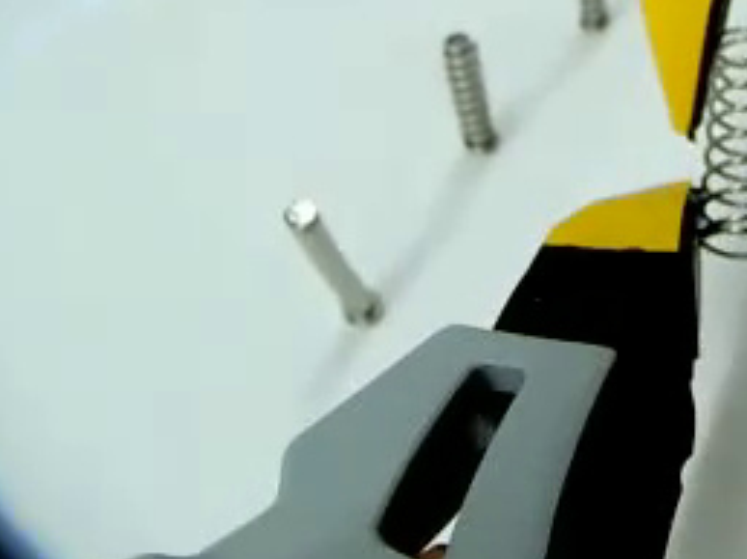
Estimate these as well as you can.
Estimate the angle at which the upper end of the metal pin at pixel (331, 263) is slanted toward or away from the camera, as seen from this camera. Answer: toward by 50 degrees
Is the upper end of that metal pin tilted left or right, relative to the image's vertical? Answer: left
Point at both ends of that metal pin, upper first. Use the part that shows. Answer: (293, 203) and (373, 321)
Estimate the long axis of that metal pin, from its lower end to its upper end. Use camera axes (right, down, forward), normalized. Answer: [-0.31, -0.52, -0.79]
